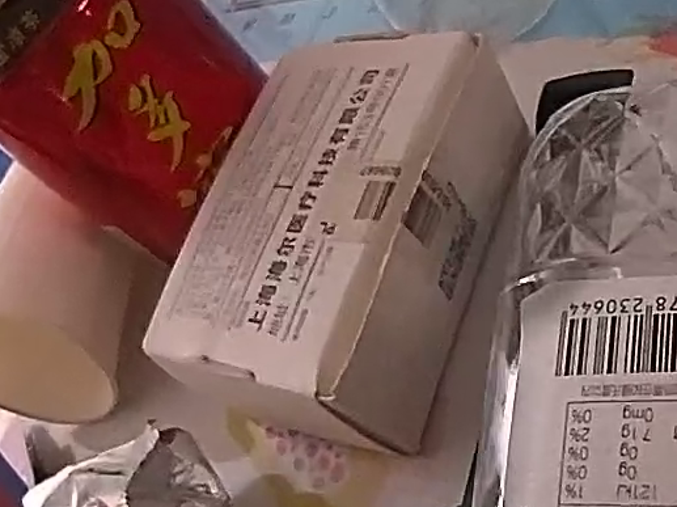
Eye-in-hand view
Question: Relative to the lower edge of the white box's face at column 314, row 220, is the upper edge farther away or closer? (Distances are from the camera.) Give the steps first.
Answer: Normal (right, down, forward): x=-0.54, y=-0.48, z=-0.69
Result: farther away

